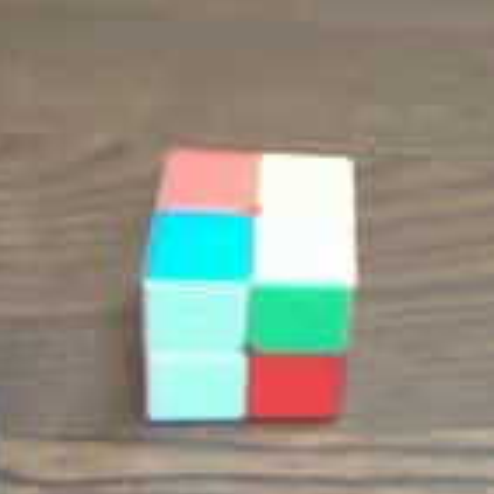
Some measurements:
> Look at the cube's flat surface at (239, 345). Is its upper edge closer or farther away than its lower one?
closer
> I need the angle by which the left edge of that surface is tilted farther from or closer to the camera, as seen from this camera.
farther from the camera by 3°
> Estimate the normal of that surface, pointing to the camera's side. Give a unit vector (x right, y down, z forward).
[-0.04, 0.68, -0.73]
